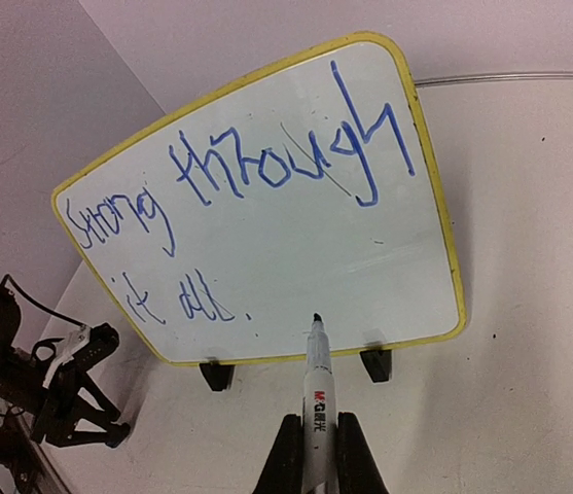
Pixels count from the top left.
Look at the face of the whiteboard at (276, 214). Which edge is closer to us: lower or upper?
upper
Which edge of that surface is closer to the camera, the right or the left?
right
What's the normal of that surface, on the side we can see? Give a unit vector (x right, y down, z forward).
[-0.26, 0.55, -0.79]
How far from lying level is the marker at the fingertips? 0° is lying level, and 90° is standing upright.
24 degrees
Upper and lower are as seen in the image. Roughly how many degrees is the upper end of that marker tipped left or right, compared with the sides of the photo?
1 degree left
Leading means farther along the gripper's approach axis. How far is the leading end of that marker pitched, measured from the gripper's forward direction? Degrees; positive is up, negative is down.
-2
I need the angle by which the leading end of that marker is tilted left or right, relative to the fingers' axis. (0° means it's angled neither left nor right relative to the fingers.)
1 degree left
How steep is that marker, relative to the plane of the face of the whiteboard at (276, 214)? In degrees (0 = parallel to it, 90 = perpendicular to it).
75 degrees
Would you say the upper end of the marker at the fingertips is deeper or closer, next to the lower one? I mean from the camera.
deeper
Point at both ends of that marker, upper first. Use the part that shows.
(317, 314) and (321, 493)
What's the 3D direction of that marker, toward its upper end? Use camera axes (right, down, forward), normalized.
[0.07, -0.41, 0.91]
